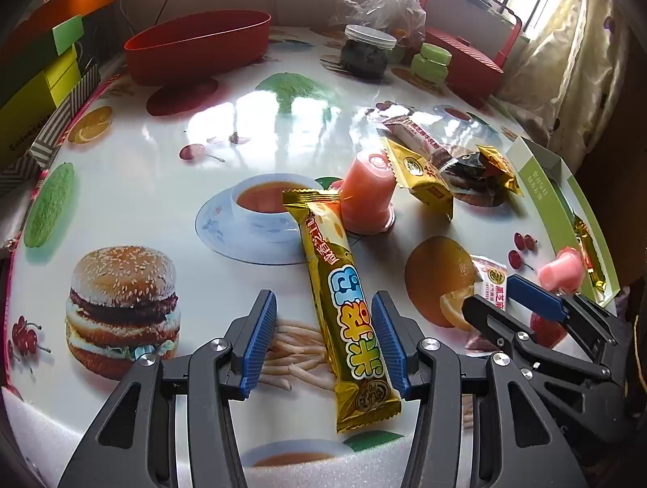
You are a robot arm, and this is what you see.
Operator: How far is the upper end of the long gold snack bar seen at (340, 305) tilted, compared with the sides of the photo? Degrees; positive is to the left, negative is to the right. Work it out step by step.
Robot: Ends: upper (310, 184); lower (370, 425)
Result: 14
